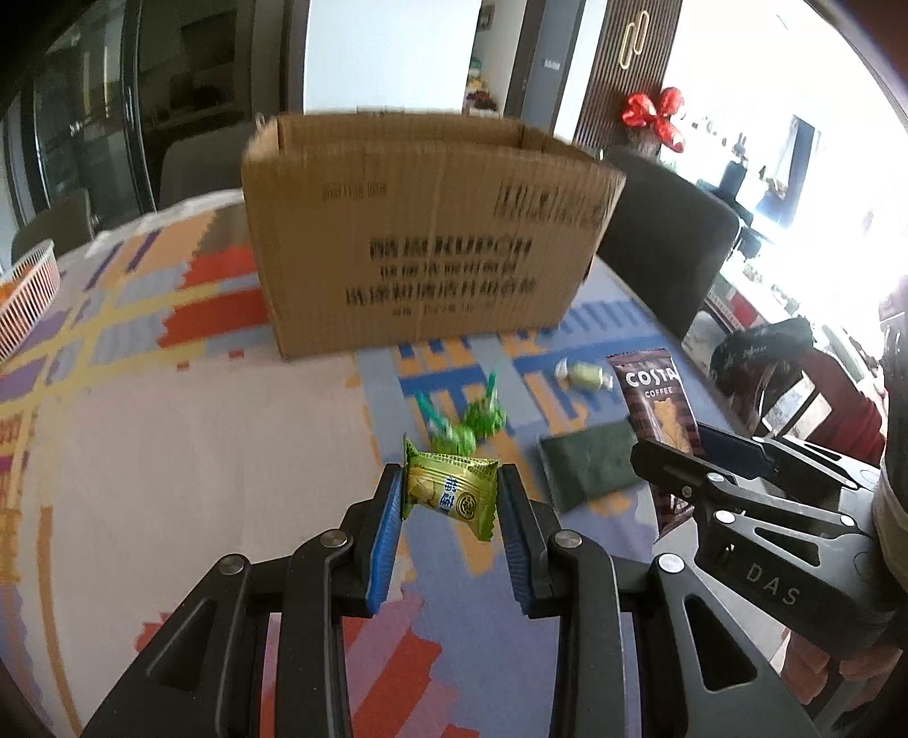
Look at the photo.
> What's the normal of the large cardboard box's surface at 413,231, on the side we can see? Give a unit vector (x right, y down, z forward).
[0.28, 0.77, -0.57]
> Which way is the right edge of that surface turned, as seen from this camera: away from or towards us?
Away
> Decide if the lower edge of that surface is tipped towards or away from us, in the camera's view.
Away
